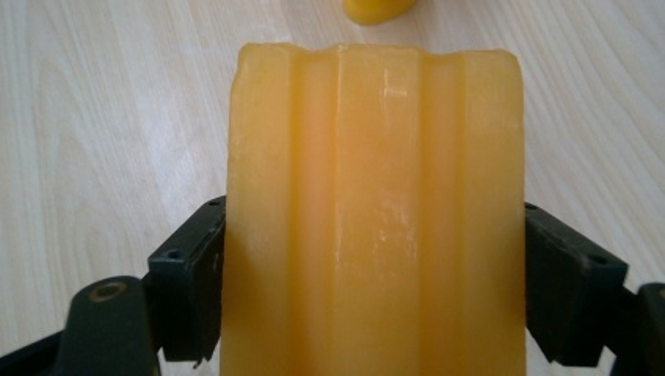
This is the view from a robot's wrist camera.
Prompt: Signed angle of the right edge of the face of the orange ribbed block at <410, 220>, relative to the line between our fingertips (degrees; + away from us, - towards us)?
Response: 3

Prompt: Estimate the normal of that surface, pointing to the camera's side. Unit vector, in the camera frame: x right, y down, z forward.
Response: [0.06, -0.03, -1.00]

